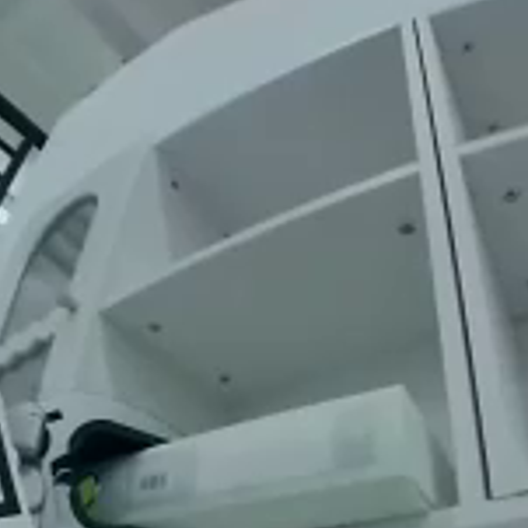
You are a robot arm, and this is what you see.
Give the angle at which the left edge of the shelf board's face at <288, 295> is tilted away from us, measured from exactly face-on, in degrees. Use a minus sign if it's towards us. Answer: 5
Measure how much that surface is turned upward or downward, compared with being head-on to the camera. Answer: 47 degrees down
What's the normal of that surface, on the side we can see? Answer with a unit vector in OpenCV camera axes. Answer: (-0.09, 0.70, -0.71)
